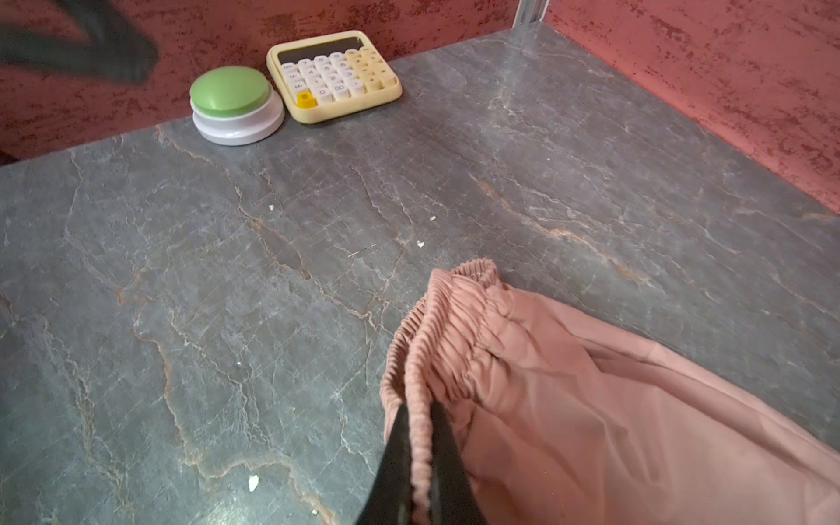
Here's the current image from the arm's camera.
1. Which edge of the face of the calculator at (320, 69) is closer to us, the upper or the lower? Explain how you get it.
Normal (right, down, forward): [0.08, -0.50, -0.86]
Result: The lower edge
